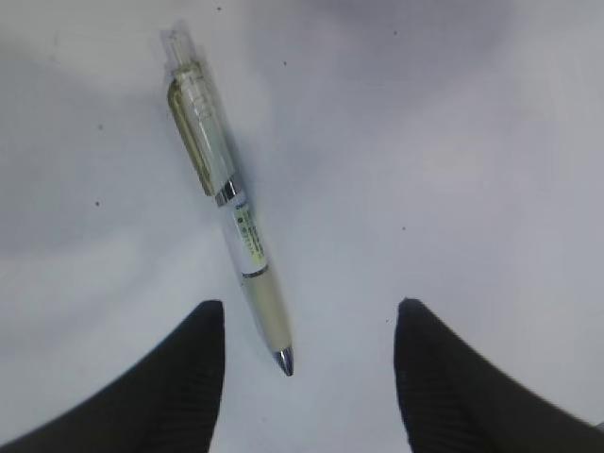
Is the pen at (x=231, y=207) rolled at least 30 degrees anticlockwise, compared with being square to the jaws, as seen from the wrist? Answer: No
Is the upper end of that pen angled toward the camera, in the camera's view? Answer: Yes
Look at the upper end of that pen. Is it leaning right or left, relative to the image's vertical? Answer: Left
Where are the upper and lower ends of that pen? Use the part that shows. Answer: (x=167, y=32) and (x=292, y=374)
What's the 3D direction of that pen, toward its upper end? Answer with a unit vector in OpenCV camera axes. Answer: [-0.28, -0.89, -0.36]
